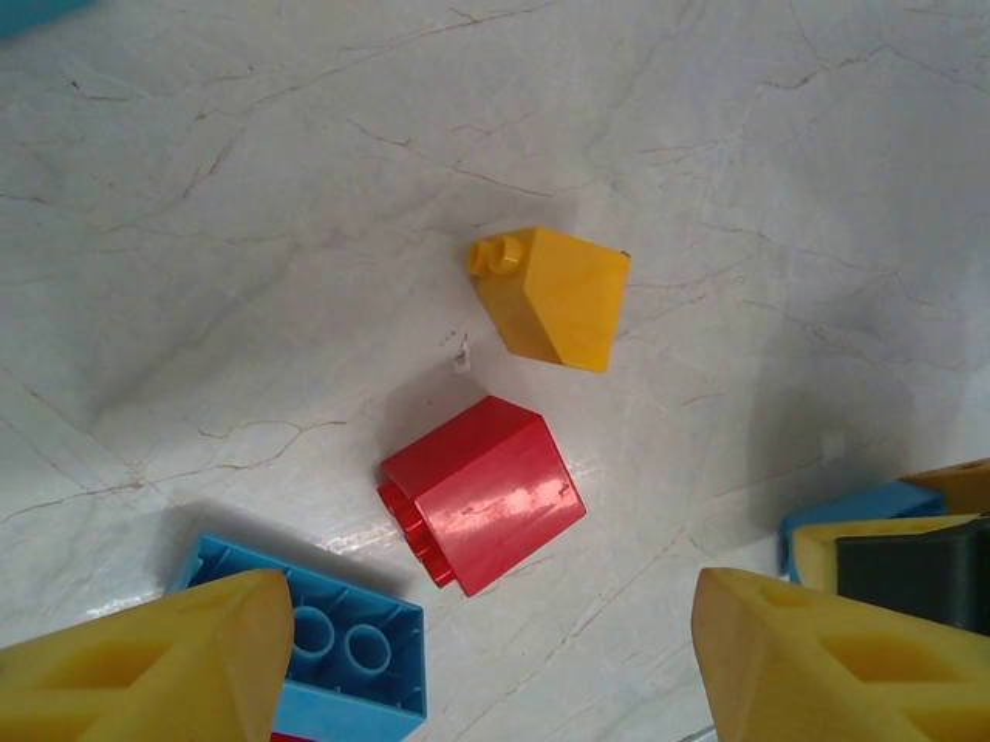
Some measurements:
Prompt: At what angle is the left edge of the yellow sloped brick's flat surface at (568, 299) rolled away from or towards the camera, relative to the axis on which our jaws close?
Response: 22 degrees towards the camera.

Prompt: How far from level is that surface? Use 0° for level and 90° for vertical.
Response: 1 degree.

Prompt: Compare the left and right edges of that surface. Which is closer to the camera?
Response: The left edge.

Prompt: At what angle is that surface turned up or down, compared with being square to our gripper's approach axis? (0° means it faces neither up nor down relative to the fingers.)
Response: 18 degrees up.

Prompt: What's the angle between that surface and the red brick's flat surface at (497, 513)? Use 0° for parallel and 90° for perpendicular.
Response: 1 degree.

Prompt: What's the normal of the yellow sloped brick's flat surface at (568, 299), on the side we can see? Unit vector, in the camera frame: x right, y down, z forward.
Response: x=0.38, y=0.13, z=-0.91

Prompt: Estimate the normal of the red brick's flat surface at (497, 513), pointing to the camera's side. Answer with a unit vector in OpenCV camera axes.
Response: x=0.40, y=0.12, z=-0.91

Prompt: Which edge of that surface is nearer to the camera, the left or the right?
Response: The left edge.

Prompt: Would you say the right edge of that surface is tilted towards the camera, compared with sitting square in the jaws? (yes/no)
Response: No.

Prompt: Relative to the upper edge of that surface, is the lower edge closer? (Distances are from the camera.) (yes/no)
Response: No.

